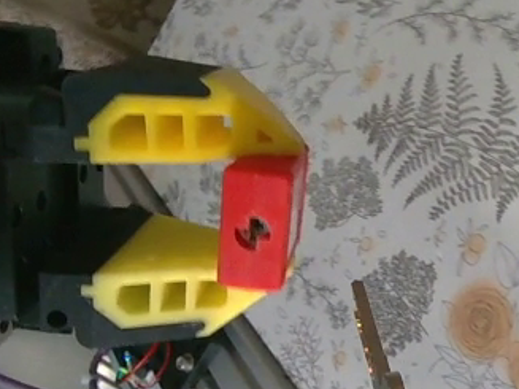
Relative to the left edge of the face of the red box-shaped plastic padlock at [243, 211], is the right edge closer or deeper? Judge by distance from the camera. closer
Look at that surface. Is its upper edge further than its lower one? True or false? false
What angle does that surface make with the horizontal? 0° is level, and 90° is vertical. 51 deg
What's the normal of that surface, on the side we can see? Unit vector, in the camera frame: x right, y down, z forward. (-0.19, 0.28, -0.94)
